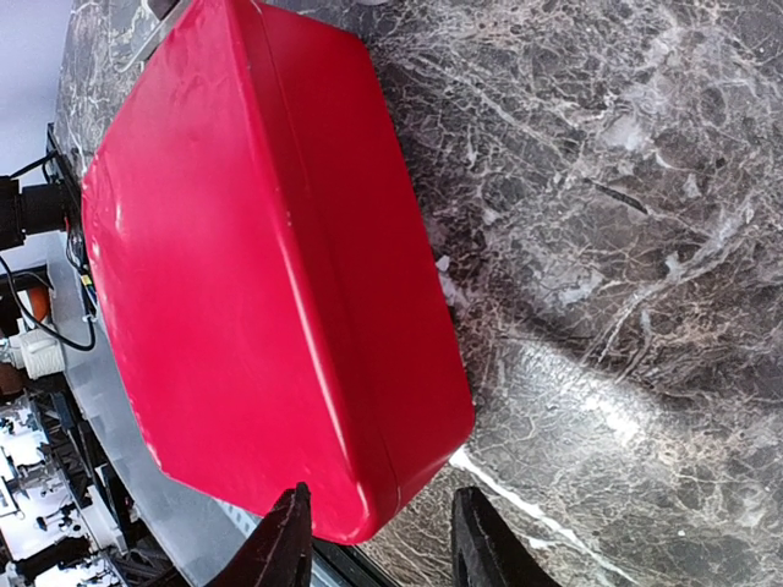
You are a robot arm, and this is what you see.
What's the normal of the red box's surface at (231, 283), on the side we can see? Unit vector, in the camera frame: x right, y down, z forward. x=-0.56, y=0.21, z=-0.80
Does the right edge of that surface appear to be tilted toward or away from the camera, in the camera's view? Toward
